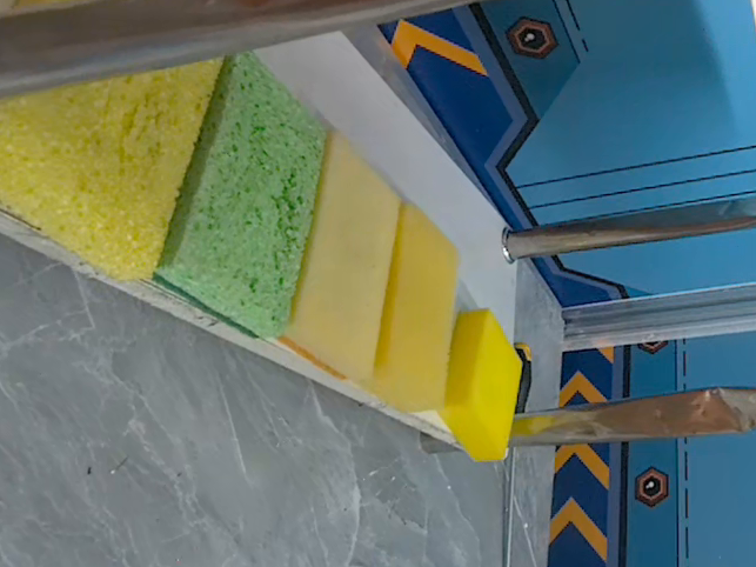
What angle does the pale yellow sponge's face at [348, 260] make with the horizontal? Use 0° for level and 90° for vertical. 1°.
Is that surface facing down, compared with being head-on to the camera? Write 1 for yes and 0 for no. 0
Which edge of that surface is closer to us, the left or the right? Left.
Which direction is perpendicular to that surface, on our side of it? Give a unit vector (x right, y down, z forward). (0.84, -0.11, -0.54)
